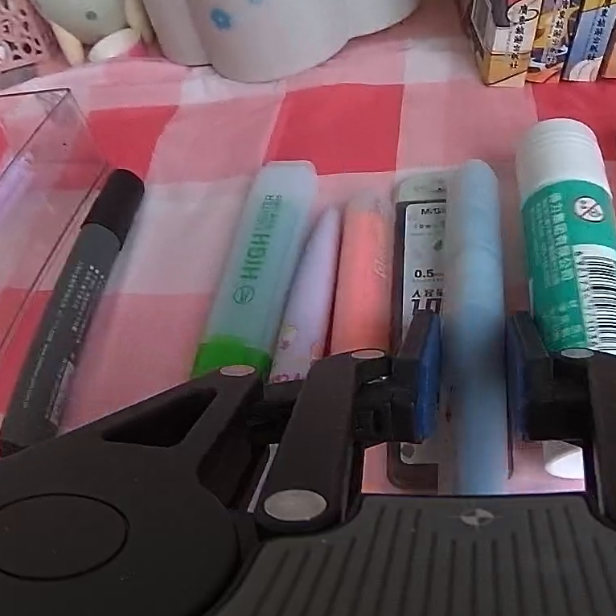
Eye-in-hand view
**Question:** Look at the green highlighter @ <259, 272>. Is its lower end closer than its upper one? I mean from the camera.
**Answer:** yes

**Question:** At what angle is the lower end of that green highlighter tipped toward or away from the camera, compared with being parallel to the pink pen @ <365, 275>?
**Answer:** 5 degrees away from the camera

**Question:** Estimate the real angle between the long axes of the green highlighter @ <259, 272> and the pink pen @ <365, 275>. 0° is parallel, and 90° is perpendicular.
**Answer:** 6 degrees

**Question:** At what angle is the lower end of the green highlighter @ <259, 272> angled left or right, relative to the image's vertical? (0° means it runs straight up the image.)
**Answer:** 17 degrees left

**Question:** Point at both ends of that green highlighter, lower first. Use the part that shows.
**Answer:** <227, 388> and <296, 157>

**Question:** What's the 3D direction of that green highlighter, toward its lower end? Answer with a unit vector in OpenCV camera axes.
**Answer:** x=-0.20, y=0.84, z=-0.51

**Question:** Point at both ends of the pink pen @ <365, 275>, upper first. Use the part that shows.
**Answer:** <372, 194> and <360, 356>

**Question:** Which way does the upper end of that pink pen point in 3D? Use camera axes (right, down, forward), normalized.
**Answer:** x=0.12, y=-0.81, z=0.57

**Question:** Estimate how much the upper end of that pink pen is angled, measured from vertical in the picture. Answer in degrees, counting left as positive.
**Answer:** -4

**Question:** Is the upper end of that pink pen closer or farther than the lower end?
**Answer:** farther

